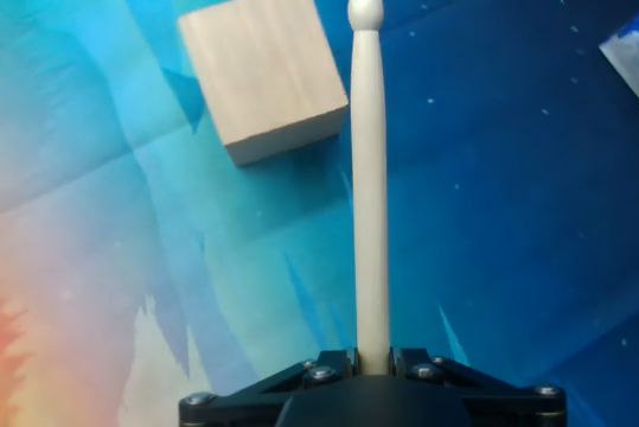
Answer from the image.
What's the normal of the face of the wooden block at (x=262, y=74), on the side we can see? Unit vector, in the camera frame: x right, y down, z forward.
(0.03, -0.07, -1.00)
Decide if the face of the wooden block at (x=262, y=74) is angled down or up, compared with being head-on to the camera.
Up.
